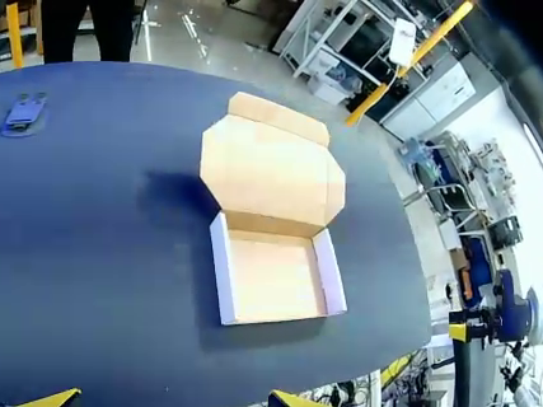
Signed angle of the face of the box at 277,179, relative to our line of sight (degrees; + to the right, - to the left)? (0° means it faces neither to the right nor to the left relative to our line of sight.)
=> 36
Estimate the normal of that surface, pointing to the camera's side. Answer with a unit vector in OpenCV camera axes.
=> (0.57, -0.05, -0.82)
